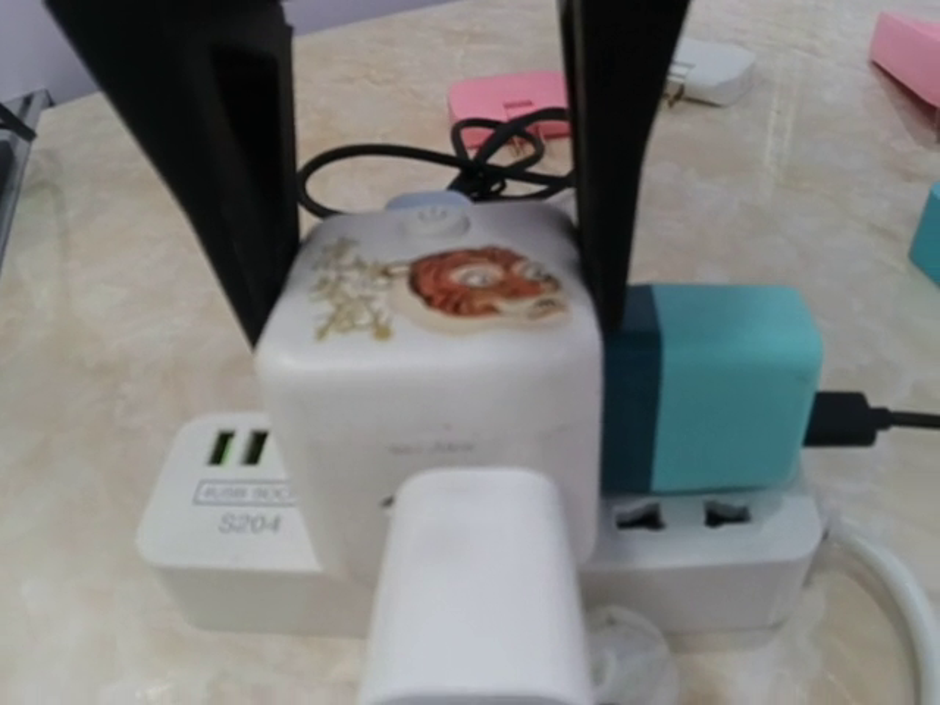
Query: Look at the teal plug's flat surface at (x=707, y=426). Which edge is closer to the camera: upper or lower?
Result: the upper edge
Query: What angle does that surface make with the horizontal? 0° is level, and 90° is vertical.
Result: 81 degrees
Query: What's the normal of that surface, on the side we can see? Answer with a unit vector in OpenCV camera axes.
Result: [-0.10, 0.55, -0.83]
